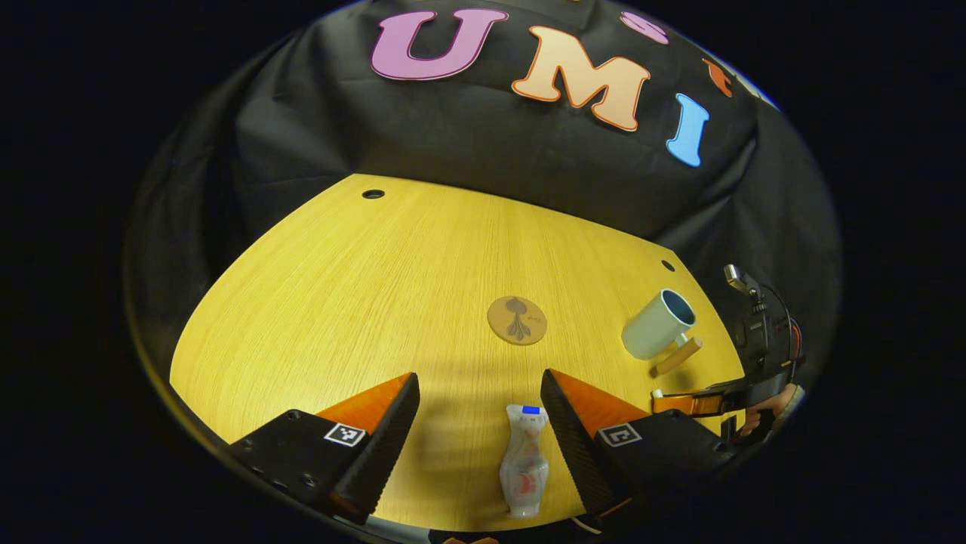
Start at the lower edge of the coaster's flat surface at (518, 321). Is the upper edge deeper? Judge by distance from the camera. yes
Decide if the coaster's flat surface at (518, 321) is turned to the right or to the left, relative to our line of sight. to the right
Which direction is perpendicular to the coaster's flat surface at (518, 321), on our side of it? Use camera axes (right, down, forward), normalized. (0.27, -0.71, -0.65)
